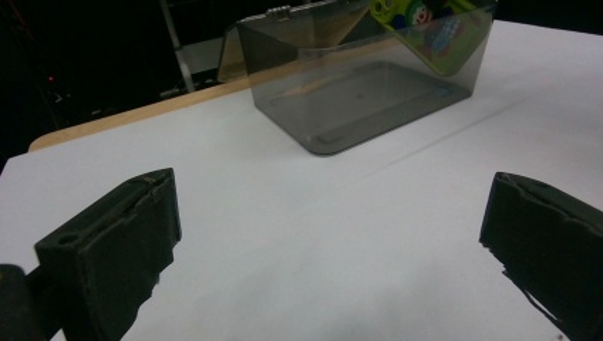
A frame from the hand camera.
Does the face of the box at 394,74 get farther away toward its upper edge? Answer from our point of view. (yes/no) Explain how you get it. Normal (right, down, forward): (0.49, 0.50, -0.71)
Result: no
